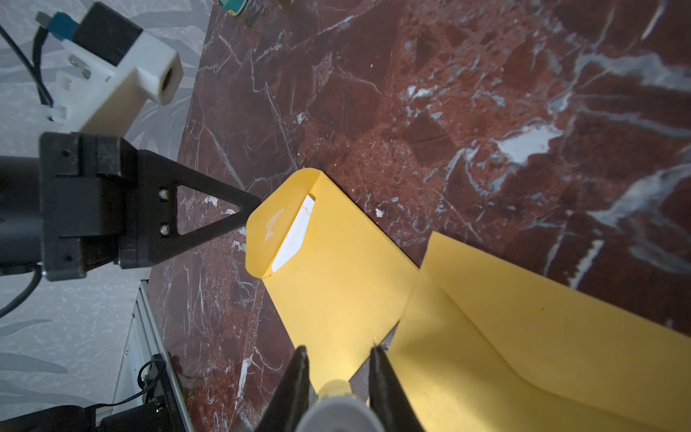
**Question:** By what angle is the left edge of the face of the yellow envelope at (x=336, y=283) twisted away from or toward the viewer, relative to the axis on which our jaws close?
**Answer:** 41 degrees away from the viewer

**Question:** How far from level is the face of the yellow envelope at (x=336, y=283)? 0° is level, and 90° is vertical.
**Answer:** 0 degrees

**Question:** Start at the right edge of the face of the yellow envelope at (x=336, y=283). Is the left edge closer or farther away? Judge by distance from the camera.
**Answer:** farther away

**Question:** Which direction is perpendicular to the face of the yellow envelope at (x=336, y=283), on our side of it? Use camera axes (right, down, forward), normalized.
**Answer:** x=-0.63, y=-0.15, z=-0.76

